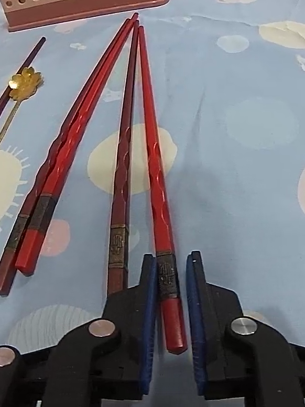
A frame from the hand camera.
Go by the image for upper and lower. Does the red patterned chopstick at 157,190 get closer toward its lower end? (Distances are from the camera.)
yes

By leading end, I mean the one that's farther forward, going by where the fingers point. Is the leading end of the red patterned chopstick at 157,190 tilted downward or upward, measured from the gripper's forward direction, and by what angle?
upward by 38 deg

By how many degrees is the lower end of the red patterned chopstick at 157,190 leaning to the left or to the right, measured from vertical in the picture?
to the right by 6 deg

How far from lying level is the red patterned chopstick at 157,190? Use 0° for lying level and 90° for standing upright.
1 deg

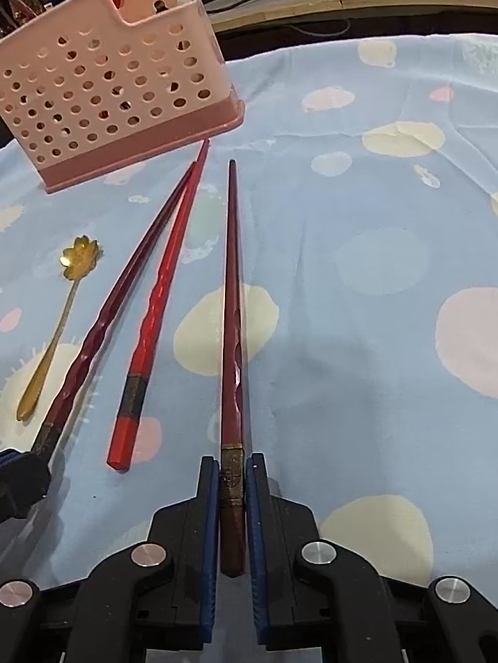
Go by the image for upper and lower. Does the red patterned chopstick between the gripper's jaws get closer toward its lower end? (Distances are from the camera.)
yes

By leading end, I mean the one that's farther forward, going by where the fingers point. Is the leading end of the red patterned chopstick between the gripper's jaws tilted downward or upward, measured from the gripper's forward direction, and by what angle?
upward by 36 deg

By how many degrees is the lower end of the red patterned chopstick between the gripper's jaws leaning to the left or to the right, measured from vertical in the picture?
0 deg

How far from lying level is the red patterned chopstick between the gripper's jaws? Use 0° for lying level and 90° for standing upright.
5 deg

